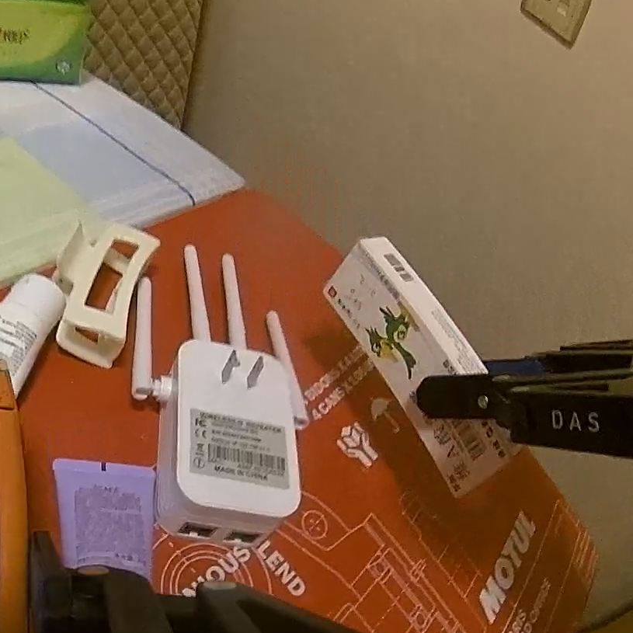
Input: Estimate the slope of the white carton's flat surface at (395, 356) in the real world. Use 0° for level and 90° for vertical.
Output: 88°
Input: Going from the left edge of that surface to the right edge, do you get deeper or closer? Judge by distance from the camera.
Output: closer
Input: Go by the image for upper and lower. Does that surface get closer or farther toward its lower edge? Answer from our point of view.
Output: farther
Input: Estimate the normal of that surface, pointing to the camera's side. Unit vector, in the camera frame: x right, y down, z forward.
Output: (-0.64, 0.16, -0.75)
